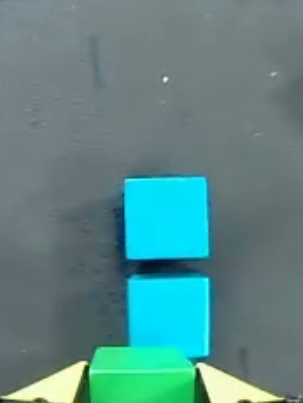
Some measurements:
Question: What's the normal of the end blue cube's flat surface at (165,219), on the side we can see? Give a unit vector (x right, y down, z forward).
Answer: x=-0.01, y=-0.10, z=-1.00

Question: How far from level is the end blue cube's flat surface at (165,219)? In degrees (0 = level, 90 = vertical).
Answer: 1 degree.

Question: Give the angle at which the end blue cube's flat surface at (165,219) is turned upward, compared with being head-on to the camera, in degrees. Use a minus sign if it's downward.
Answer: 3

